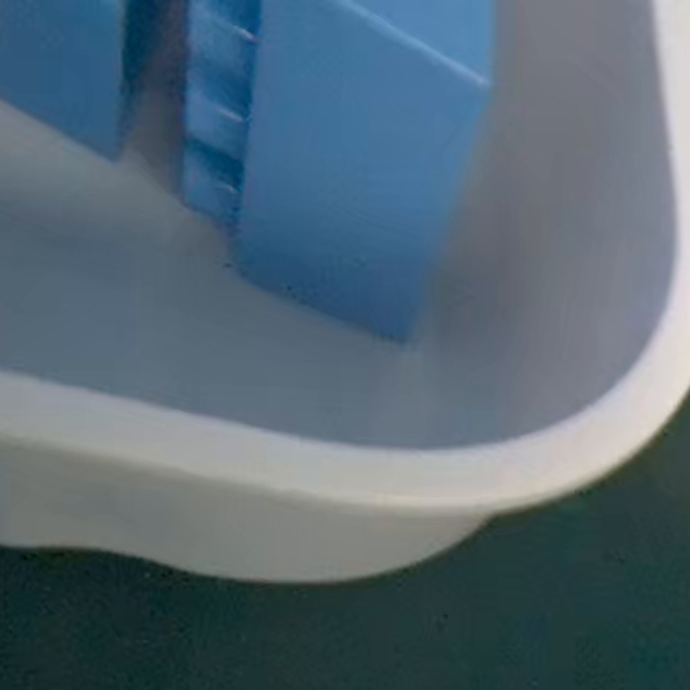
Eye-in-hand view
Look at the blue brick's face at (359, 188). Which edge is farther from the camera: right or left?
the left edge
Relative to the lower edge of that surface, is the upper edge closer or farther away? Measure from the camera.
closer
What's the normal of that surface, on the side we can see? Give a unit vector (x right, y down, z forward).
(-0.21, 0.85, -0.49)
